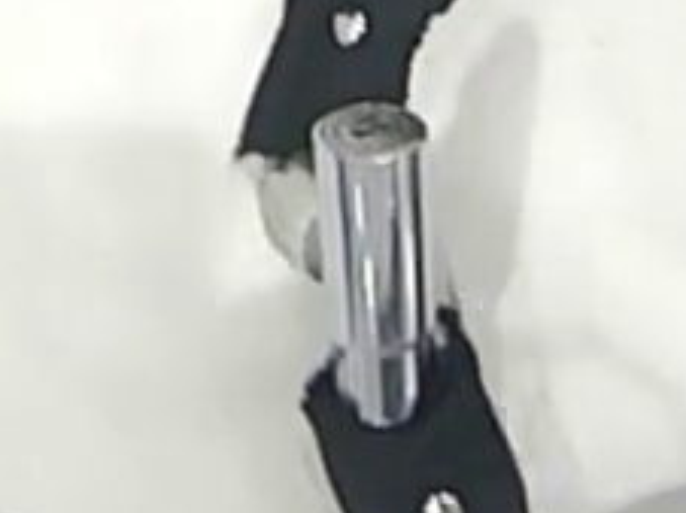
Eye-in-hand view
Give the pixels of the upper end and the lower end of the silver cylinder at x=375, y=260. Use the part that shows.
x=362, y=104 and x=389, y=426
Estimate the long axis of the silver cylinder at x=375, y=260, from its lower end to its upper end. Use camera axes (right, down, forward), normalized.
(-0.08, -0.90, -0.43)
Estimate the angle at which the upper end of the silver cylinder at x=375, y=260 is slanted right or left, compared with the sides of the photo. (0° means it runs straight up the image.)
left by 5 degrees
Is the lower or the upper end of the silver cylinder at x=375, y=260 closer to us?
the upper end
